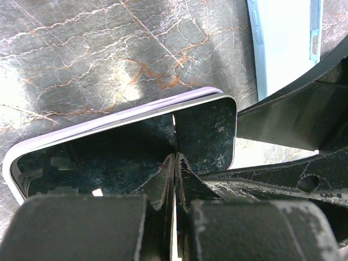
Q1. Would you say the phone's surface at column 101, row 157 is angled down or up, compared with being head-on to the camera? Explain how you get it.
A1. Normal (right, down, forward): [0.42, 0.37, -0.83]
Result: Down.

